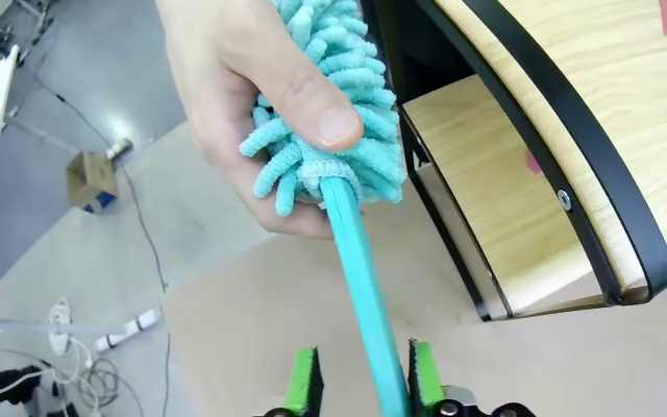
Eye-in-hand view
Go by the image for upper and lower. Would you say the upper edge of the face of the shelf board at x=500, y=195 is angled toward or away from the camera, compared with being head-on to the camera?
Away.

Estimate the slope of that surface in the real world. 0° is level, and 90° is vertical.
1°.

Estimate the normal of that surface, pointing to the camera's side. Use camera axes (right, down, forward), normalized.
(-0.25, -0.29, -0.92)

